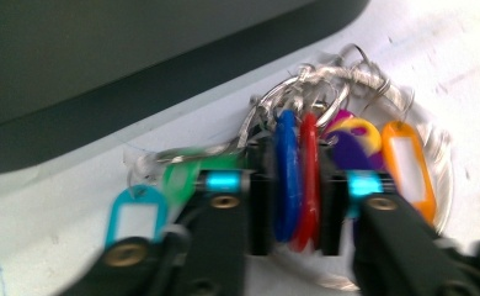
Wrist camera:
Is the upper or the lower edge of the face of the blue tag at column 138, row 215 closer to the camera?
Lower
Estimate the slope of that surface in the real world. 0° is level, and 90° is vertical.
0°
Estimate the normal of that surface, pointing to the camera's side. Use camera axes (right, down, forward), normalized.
[-0.03, -0.38, -0.92]
